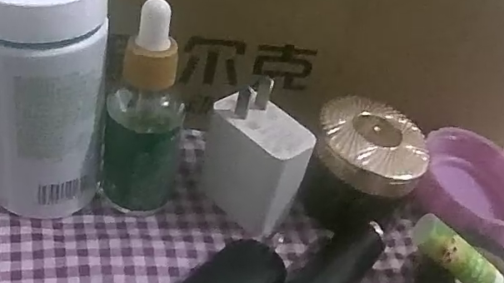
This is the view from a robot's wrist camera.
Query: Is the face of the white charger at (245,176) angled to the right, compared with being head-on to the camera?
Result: nope
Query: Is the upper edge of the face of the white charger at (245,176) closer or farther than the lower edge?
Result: closer
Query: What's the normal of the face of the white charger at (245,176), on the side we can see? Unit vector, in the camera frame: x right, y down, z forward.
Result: (-0.62, 0.35, -0.70)
